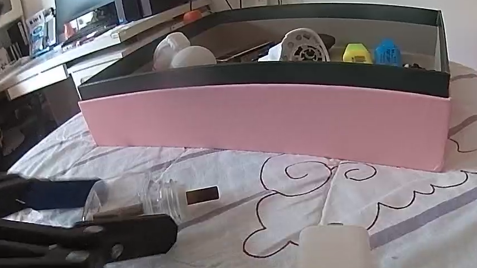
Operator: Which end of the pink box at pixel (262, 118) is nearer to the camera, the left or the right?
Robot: Right
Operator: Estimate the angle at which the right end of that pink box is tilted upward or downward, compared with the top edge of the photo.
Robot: Down by 2°
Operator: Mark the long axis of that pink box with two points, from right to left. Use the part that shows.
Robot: (447, 138) and (78, 123)
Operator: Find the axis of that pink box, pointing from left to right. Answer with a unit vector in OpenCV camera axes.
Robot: (0.87, 0.06, -0.49)
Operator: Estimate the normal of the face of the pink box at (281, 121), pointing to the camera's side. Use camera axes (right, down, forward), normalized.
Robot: (-0.46, 0.46, -0.76)
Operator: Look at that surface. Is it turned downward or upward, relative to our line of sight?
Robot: Down
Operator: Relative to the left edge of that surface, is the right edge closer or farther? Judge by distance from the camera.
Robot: Closer
